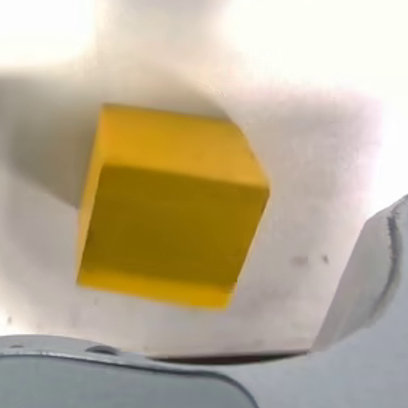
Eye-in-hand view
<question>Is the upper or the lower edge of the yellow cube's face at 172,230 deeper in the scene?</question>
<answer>The lower edge</answer>
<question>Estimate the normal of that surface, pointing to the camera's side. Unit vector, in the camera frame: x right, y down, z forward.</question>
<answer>x=0.12, y=0.45, z=-0.88</answer>
